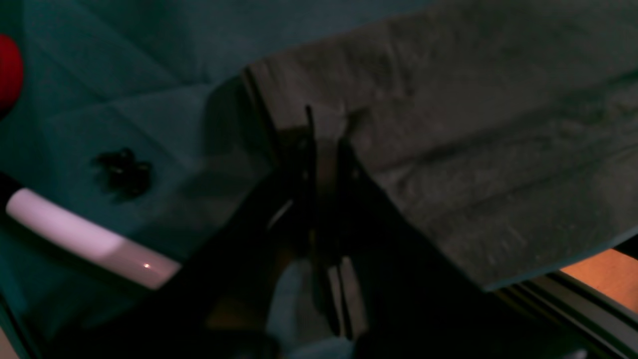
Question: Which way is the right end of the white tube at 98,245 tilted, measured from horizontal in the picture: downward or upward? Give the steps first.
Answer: Ends: right 171,280; left 7,200
Result: Down

